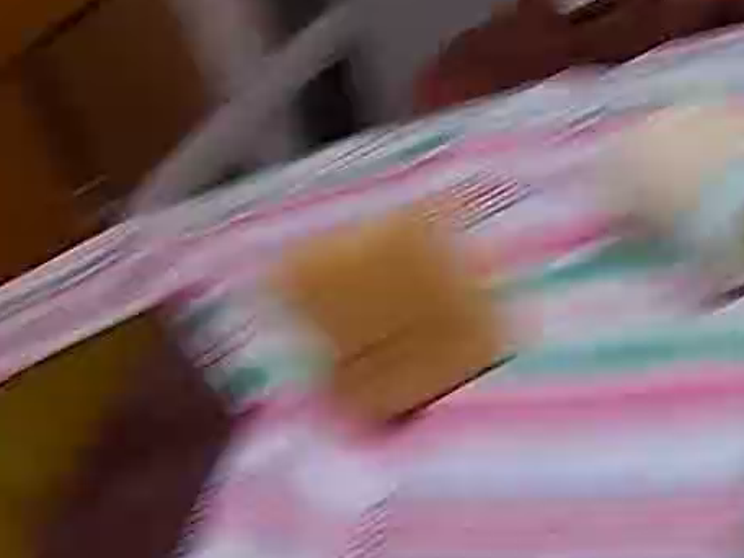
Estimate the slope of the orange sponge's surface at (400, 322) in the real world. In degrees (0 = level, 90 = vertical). 80 deg
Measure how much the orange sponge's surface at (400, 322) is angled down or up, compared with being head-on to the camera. 26 deg down
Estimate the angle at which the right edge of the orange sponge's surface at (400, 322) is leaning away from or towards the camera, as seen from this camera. 15 deg towards the camera
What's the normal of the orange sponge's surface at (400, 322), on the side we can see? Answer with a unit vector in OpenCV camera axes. x=-0.27, y=0.38, z=-0.88
